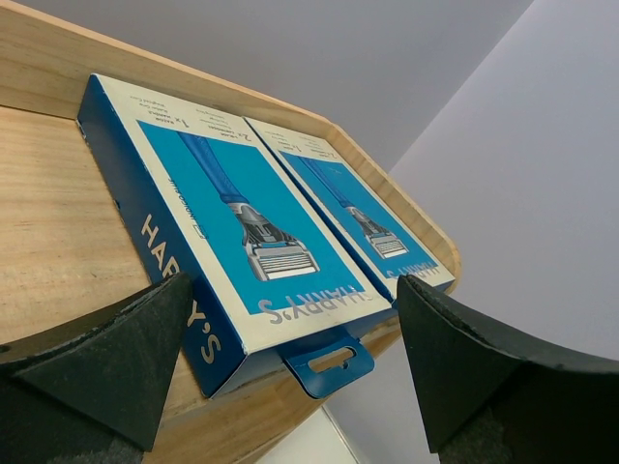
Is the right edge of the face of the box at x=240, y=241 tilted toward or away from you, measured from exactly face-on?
Away.
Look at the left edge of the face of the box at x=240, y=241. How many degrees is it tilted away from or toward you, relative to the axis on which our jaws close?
34 degrees toward.
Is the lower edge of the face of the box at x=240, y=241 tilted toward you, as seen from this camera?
Yes.
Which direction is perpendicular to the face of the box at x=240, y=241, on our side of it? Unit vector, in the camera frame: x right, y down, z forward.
x=0.56, y=-0.70, z=-0.44
